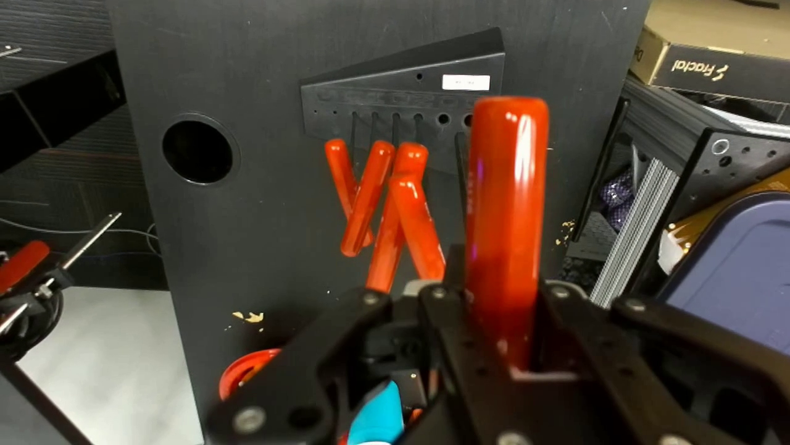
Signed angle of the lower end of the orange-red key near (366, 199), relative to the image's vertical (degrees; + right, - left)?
-19

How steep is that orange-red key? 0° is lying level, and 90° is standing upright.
0°

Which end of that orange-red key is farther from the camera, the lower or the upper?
the lower end

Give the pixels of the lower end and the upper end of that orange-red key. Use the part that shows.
(347, 255) and (386, 142)

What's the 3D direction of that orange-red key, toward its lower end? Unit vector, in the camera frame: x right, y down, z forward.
[-0.32, 0.80, 0.50]

